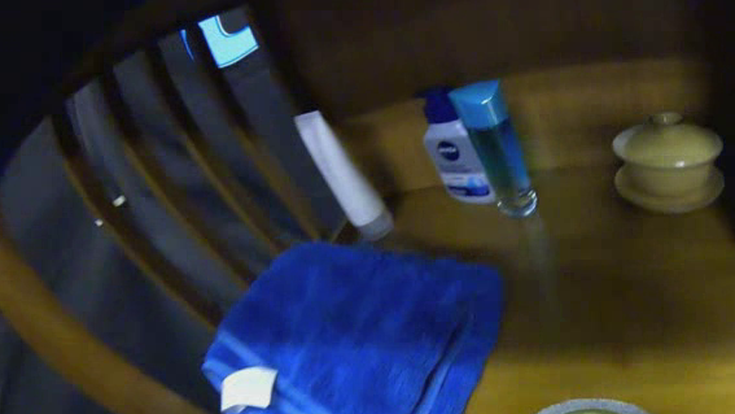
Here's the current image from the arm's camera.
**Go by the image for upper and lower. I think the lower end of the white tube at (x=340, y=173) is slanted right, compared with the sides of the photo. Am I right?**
Yes.

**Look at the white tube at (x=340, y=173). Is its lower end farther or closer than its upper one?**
Farther.

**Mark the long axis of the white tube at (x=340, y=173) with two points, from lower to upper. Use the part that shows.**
(x=383, y=235) and (x=302, y=112)

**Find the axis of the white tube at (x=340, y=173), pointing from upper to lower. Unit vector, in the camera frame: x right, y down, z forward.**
[0.48, 0.75, 0.45]

